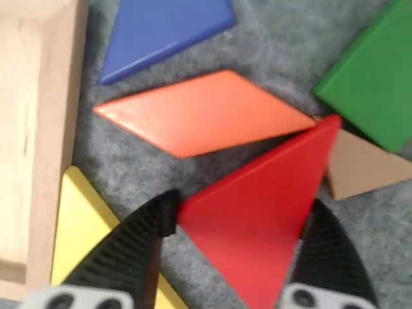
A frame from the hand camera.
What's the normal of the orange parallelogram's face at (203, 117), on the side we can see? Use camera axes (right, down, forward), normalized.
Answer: x=-0.04, y=0.35, z=-0.94
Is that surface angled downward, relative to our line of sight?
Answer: Yes
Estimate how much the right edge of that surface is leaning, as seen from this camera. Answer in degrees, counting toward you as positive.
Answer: 3
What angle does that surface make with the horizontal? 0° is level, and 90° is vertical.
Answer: 1°
